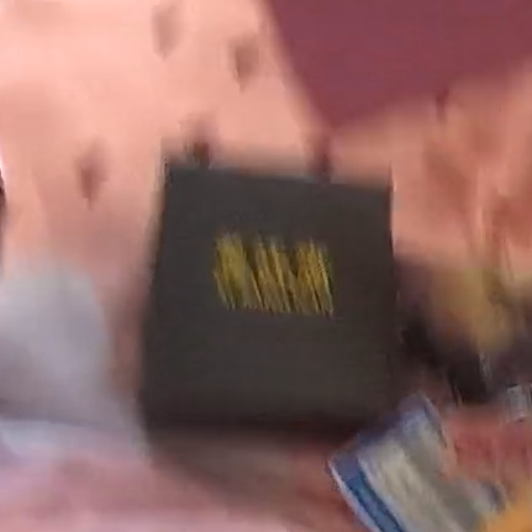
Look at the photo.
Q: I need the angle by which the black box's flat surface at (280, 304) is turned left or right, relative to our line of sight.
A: Right by 10 deg.
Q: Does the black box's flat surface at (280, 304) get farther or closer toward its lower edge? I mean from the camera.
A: Closer.
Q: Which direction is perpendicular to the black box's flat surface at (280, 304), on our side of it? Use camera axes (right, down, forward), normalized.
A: (0.16, -0.37, -0.92)
